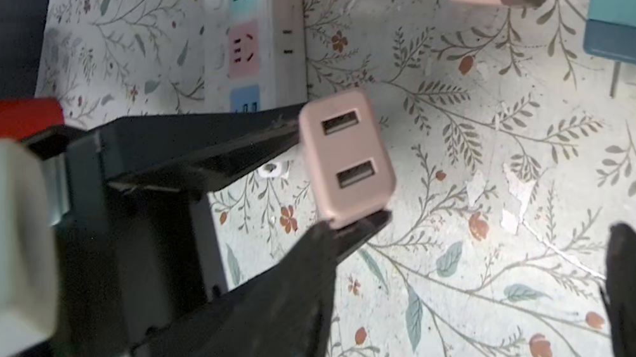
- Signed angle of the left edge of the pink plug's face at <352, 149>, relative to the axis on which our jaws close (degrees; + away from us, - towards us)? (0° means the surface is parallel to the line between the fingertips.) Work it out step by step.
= Normal (right, down, forward): x=-0.02, y=-0.18, z=-0.98
Line between the fingertips: x=0.94, y=0.07, z=-0.32
Result: -17
